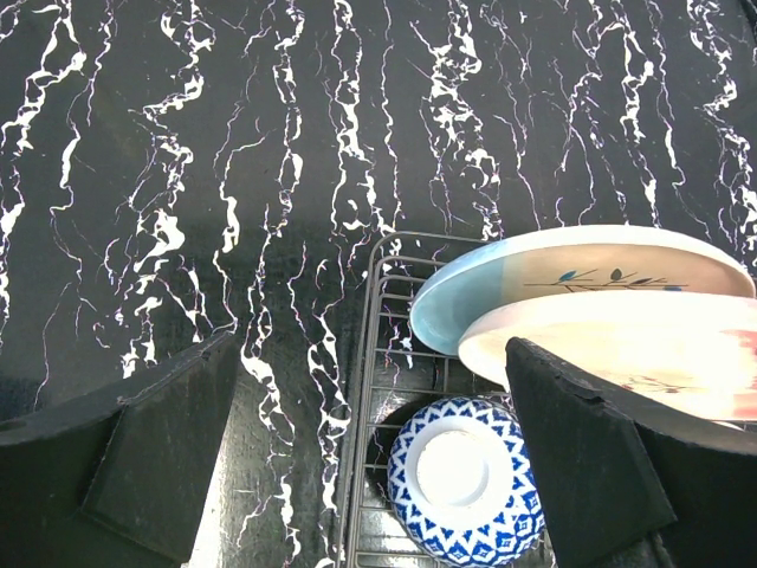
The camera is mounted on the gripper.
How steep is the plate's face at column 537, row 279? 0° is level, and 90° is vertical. 76°
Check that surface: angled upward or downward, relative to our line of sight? down
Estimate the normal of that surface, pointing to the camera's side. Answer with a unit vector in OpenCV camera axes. [0.01, 0.87, -0.50]
